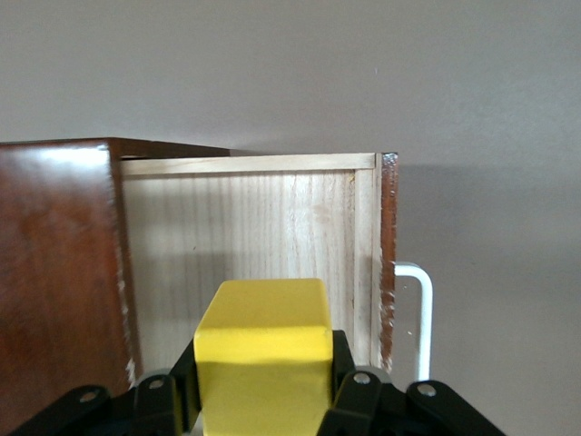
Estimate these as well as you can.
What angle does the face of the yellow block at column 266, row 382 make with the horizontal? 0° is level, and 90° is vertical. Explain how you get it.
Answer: Normal (right, down, forward): [-0.02, 0.15, -0.99]
Up: [-0.16, 0.14, -0.98]
Result: 8°.
